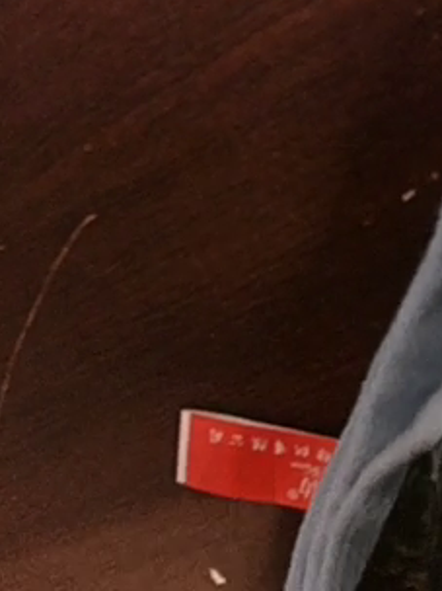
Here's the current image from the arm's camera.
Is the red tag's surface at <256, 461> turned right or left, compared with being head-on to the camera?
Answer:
left
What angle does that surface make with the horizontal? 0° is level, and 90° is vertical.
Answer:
1 deg
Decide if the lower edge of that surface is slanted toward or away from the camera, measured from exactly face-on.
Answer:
away from the camera
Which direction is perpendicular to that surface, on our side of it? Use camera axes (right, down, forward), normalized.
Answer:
(-0.22, 0.23, -0.95)
